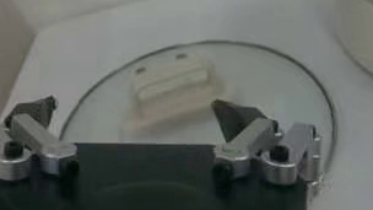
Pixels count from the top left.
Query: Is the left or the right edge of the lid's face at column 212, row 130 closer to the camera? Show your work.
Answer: Normal (right, down, forward): (-0.20, -0.74, -0.65)
Result: right
